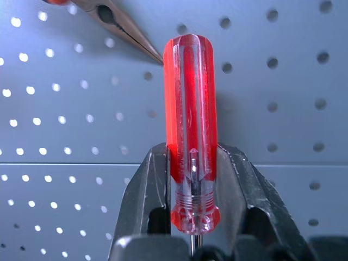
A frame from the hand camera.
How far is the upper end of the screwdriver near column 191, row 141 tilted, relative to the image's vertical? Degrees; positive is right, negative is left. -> -3
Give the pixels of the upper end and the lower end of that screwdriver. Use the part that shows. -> column 186, row 34 and column 196, row 254
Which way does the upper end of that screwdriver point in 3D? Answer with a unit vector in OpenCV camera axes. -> [-0.05, -1.00, -0.05]
